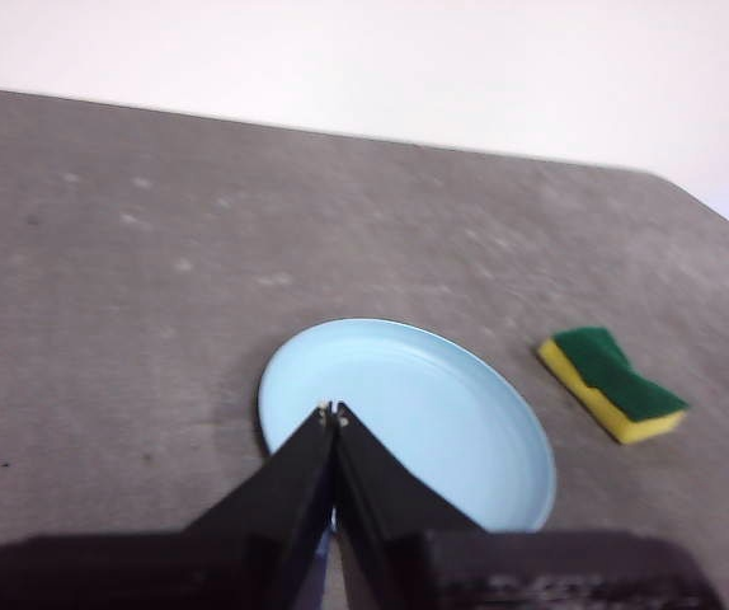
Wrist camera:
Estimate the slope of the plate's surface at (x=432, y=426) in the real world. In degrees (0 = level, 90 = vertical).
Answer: 2°.
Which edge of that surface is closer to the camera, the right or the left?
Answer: The left edge.
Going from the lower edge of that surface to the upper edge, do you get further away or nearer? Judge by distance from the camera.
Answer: Further away.
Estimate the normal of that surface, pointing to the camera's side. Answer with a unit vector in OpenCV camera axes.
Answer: [0.27, -0.76, -0.59]
